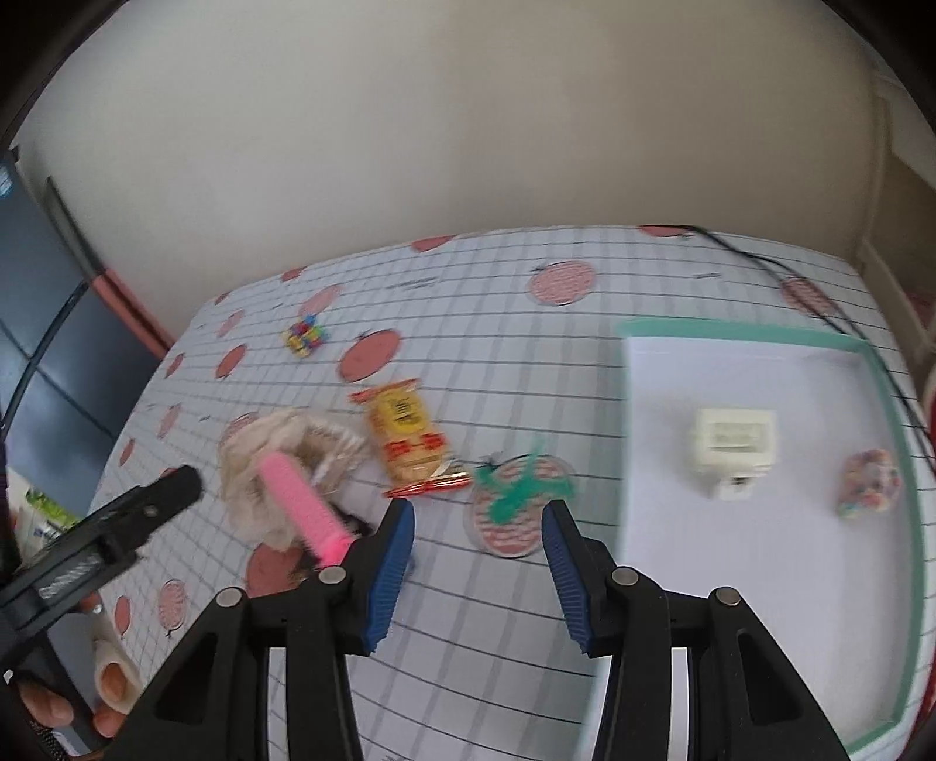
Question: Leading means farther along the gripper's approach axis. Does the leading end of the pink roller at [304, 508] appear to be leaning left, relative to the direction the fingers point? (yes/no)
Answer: yes

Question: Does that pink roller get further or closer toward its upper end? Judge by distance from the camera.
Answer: further

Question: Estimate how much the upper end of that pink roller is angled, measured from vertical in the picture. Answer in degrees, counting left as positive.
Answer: 37

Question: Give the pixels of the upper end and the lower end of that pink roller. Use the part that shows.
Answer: [267, 454] and [345, 559]

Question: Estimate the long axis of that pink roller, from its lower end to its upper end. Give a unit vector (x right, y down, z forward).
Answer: [-0.73, -0.44, 0.52]

